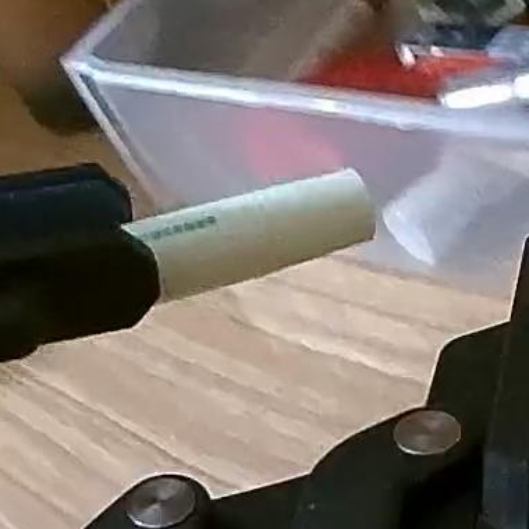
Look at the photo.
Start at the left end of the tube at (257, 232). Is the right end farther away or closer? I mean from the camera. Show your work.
Ends: right (376, 195); left (139, 268)
Axis, left to right (right, down, forward): [0.89, -0.31, 0.34]
Result: Farther away.
